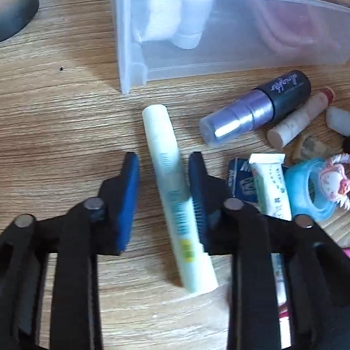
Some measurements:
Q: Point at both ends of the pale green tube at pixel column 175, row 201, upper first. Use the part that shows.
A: column 152, row 105 and column 199, row 294
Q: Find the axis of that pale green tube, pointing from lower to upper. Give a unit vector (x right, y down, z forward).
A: (-0.24, -0.94, 0.24)
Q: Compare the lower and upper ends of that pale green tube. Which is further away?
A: The upper end.
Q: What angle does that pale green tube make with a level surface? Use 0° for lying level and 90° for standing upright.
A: 0°.
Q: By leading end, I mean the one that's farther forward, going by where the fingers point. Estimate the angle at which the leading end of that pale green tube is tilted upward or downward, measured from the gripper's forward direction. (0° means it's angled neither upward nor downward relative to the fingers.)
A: Upward by 42°.
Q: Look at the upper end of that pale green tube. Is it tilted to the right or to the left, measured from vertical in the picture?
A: To the left.
